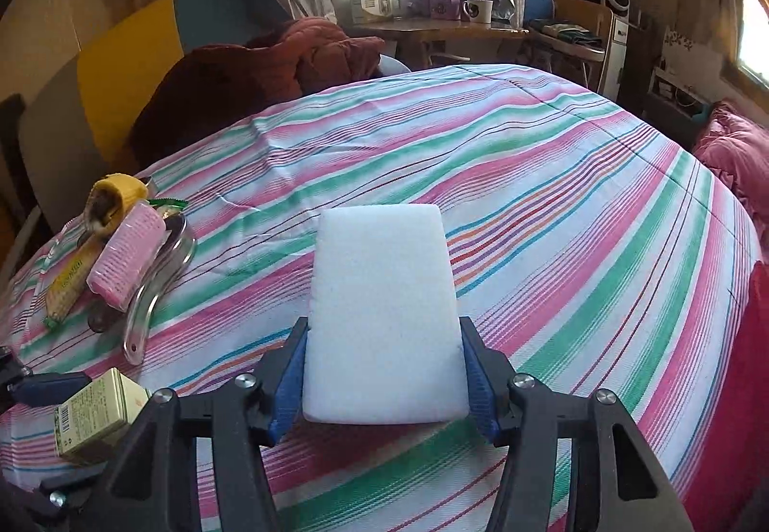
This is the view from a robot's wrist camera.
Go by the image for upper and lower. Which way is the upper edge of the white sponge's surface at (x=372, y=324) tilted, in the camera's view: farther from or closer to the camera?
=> Farther from the camera.
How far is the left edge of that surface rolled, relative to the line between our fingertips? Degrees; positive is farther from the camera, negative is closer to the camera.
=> 1
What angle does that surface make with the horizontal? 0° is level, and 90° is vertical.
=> 7 degrees.
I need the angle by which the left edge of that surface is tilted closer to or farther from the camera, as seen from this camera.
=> 3 degrees farther from the camera.
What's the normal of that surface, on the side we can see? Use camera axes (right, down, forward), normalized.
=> [-0.02, -0.56, -0.83]
